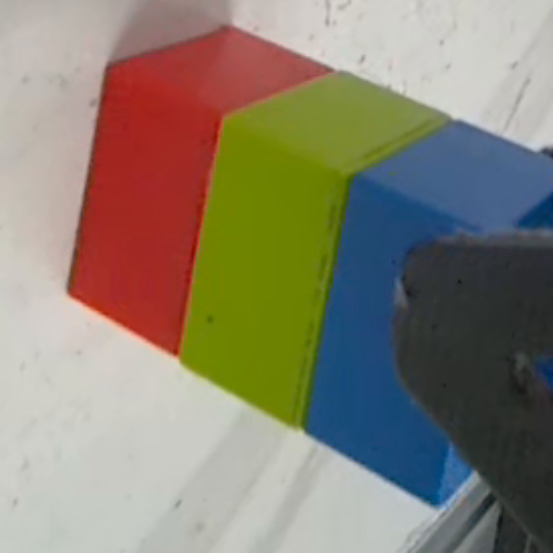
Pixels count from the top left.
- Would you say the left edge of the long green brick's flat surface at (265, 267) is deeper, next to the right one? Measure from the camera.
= yes
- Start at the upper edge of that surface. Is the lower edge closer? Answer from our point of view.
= no
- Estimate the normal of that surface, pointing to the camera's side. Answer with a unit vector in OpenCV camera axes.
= [-0.41, 0.36, -0.84]
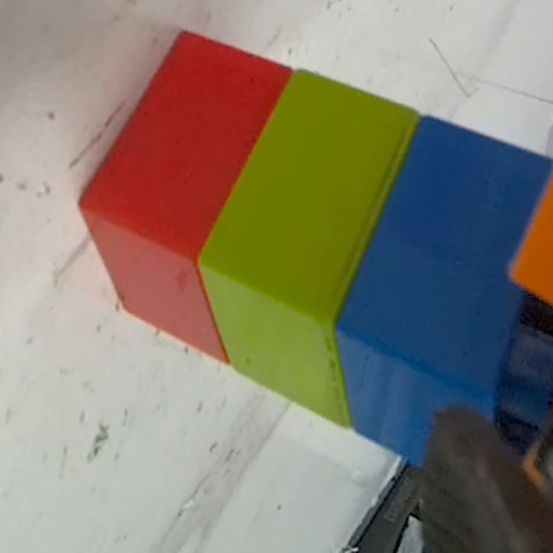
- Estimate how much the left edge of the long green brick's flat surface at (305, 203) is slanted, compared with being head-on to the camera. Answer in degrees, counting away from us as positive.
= 3
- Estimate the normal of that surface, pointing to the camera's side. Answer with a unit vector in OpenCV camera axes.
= [-0.07, -0.42, -0.90]
